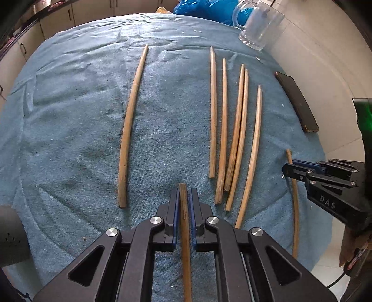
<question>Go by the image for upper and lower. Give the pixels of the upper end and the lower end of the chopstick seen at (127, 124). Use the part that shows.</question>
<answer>(147, 44) and (121, 207)</answer>
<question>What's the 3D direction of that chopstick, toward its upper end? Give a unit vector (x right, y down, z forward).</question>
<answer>(-0.03, -0.95, 0.32)</answer>
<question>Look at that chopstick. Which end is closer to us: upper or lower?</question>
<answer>the lower end</answer>
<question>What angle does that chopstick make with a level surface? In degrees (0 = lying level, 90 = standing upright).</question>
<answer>0 degrees</answer>
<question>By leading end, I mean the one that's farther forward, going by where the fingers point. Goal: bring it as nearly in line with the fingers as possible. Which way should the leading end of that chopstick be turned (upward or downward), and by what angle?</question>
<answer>turn it 57 degrees downward</answer>
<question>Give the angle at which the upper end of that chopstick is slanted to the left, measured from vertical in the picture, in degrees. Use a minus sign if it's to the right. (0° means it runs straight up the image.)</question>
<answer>-9</answer>
